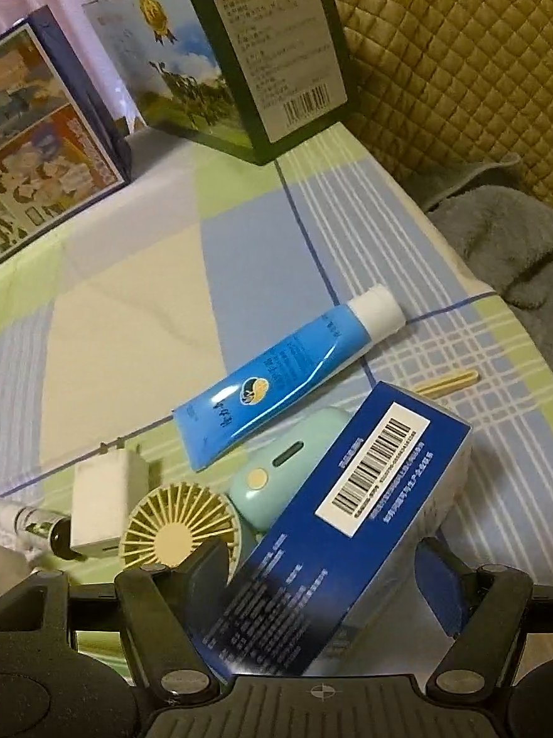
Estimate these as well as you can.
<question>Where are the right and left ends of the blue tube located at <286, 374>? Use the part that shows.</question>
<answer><396, 302> and <178, 448></answer>
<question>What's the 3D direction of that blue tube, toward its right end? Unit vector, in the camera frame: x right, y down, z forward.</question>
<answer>x=0.81, y=-0.55, z=-0.22</answer>
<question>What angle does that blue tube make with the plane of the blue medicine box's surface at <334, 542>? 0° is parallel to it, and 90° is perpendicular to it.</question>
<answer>13°</answer>
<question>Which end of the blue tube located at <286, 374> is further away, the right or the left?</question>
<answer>the left end</answer>
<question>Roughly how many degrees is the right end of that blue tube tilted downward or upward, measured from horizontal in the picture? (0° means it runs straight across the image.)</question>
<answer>34° upward</answer>
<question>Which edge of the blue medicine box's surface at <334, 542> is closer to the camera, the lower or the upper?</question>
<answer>the lower edge</answer>
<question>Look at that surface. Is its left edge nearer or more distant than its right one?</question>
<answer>more distant</answer>
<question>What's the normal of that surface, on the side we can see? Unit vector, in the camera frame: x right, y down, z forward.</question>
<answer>x=-0.30, y=-0.54, z=-0.79</answer>
